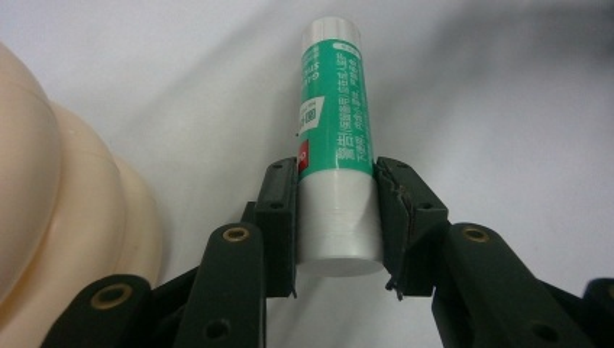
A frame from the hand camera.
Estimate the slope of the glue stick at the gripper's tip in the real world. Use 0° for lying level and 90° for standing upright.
1°

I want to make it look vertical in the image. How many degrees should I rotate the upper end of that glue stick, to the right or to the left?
turn it right by 2°

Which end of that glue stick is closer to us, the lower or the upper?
lower

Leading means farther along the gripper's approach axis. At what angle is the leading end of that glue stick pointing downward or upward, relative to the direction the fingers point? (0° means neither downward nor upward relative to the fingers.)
up by 46°

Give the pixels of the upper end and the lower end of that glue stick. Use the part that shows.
333,17 and 340,276

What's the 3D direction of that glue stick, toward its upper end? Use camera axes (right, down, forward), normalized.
[0.02, -0.90, 0.44]

